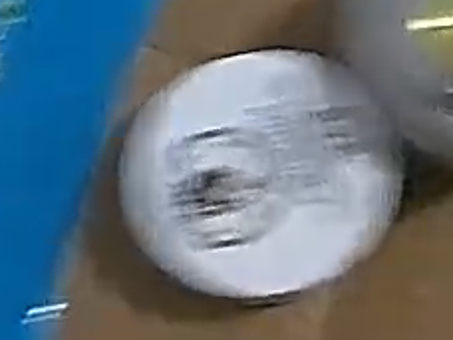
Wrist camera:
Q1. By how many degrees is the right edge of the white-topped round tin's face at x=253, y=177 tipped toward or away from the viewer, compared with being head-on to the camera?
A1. 6° toward

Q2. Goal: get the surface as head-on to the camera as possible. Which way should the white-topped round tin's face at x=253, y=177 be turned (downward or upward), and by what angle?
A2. turn it 8° down

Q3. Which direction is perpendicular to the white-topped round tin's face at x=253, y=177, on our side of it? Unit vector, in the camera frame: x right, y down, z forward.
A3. x=-0.13, y=-0.14, z=-0.98

